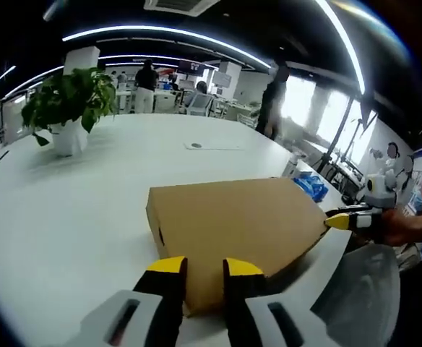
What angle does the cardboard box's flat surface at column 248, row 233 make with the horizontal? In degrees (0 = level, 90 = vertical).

2°

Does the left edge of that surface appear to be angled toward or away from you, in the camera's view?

Toward

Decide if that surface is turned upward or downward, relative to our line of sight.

Up

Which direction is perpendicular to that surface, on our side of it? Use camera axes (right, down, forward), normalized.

[0.25, -0.81, -0.53]

